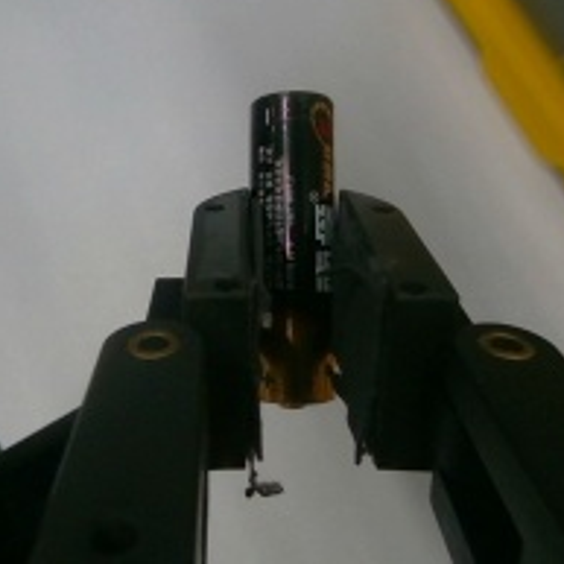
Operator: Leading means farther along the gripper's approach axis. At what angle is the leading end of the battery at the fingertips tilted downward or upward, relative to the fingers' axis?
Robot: Up by 72 degrees.
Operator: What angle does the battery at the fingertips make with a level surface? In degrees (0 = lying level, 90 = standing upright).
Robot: 19 degrees.
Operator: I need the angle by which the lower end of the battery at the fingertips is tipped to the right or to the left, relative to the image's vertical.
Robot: Right by 1 degree.
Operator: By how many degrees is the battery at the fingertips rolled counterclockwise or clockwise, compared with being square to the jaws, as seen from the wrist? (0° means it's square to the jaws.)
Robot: CCW by 1 degree.
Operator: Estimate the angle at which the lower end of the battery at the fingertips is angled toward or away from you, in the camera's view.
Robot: Away by 3 degrees.
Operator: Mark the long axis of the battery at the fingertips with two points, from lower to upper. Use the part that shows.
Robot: (297,405) and (294,91)
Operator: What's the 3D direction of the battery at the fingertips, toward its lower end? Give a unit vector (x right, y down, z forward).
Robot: [0.01, 0.99, 0.10]
